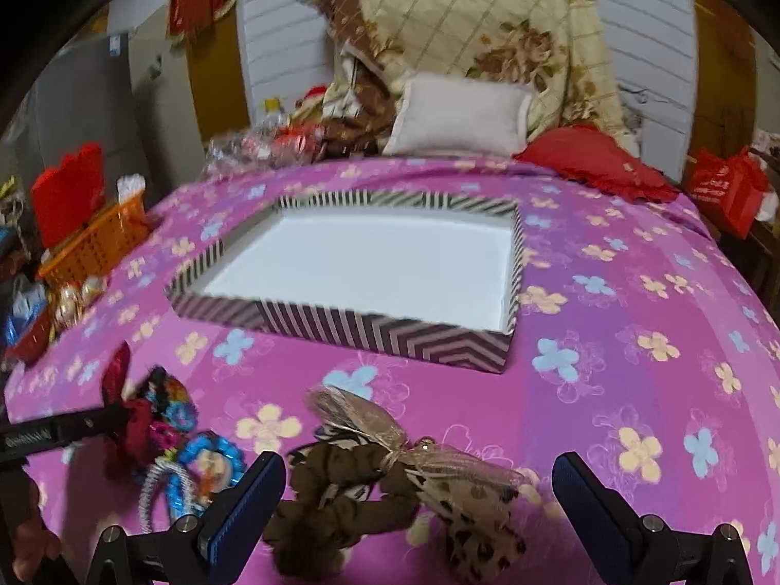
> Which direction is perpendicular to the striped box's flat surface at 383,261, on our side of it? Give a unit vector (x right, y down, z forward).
(-0.10, -0.79, -0.61)
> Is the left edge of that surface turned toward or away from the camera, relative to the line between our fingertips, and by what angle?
Away by 3°
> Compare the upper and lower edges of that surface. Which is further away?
Upper
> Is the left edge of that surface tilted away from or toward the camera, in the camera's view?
Away
